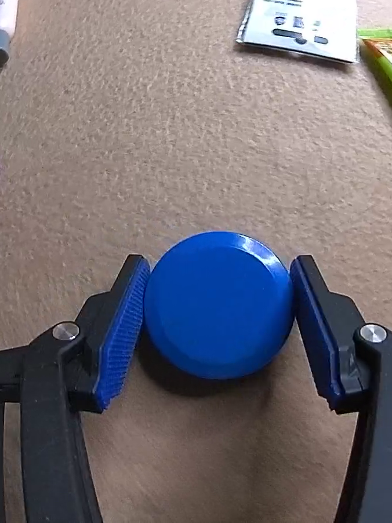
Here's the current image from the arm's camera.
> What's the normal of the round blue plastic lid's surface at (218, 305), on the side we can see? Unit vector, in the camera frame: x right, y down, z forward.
(-0.11, -0.04, -0.99)
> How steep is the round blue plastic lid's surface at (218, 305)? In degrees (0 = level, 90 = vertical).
6 deg
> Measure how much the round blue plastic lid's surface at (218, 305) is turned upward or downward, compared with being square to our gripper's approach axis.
up by 31 deg
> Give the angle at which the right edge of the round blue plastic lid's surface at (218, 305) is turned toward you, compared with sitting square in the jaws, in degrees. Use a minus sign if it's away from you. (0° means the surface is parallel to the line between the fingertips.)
3
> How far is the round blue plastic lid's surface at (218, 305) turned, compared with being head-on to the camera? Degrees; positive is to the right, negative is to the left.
-2
